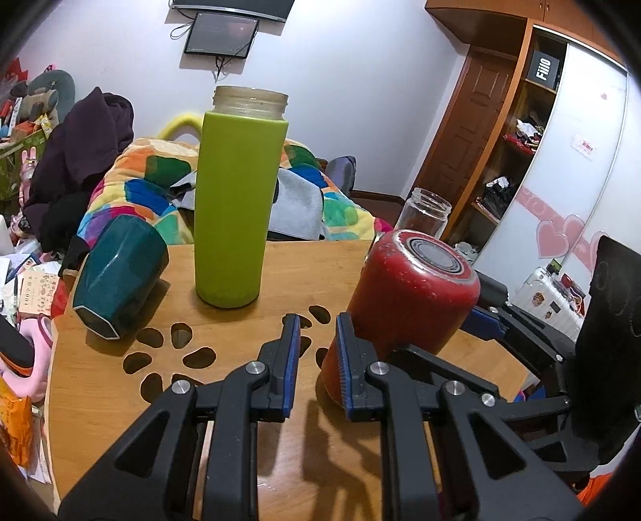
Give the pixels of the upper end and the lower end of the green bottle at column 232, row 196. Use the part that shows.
column 246, row 87 and column 231, row 307

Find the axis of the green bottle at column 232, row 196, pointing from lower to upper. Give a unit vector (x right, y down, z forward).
[0.22, -0.81, -0.55]

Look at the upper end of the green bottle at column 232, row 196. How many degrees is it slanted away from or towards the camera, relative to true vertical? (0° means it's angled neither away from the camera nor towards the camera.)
1 degree away from the camera

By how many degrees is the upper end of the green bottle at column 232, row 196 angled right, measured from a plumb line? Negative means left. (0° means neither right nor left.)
-2

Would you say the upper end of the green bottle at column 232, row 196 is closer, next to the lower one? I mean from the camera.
yes

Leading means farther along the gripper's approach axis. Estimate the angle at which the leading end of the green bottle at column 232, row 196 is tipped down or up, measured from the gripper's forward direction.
71 degrees down

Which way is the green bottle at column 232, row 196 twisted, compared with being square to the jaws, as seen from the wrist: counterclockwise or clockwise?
clockwise

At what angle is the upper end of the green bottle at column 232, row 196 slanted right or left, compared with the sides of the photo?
4 degrees right

